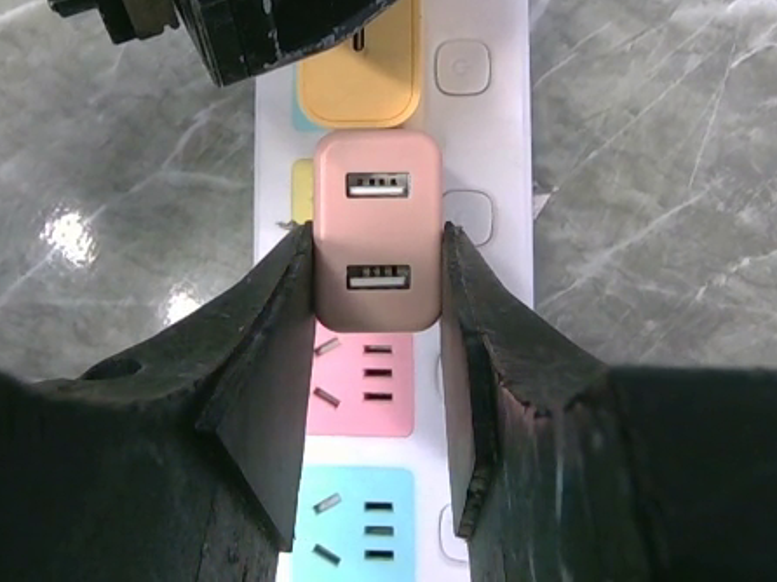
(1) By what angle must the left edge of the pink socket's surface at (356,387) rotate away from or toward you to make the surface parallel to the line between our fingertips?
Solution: 0 degrees
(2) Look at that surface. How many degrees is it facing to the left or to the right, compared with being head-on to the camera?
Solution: 5 degrees to the left
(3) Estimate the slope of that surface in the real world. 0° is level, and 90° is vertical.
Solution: 7 degrees
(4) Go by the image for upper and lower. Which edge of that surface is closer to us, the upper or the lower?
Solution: the upper edge
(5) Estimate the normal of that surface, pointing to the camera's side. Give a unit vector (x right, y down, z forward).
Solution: x=-0.04, y=0.20, z=-0.98
